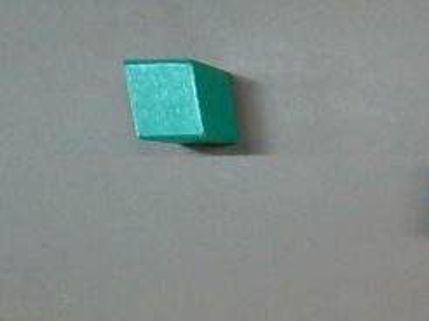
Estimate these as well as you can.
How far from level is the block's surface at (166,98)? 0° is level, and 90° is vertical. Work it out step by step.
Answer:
Normal (right, down, forward): x=-0.46, y=-0.01, z=-0.89
Up: x=-0.46, y=-0.02, z=-0.89
Result: 0 degrees
